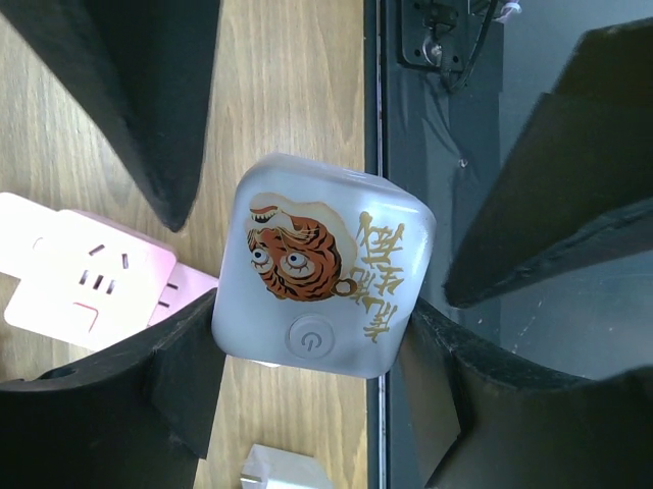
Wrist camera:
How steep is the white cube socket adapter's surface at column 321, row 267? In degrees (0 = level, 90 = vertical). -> 22°.
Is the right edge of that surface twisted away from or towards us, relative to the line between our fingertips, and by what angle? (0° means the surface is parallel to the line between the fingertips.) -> 4° away.
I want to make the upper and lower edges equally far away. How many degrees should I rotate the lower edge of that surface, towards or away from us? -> Turn it 19° towards us.
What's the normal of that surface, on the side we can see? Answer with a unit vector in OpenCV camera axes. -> x=0.07, y=0.27, z=-0.96
